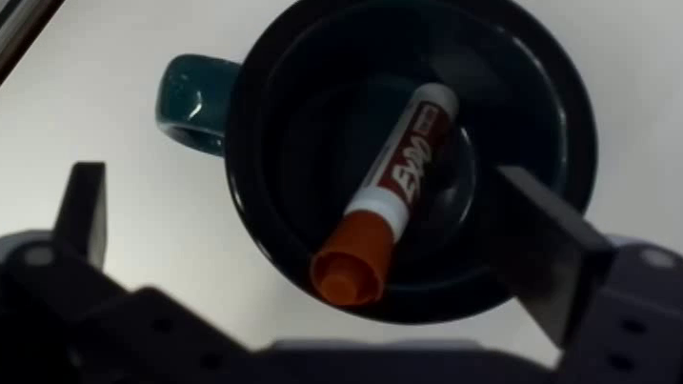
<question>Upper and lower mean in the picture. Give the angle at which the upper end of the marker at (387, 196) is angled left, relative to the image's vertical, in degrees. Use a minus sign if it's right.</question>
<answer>-26</answer>
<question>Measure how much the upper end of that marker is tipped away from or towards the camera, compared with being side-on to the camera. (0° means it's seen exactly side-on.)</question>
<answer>48° away</answer>
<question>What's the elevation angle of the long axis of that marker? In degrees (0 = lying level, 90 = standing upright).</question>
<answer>38°</answer>
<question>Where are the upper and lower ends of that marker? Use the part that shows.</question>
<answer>(441, 84) and (334, 306)</answer>
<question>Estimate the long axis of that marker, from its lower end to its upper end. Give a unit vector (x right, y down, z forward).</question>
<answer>[0.34, -0.62, 0.70]</answer>
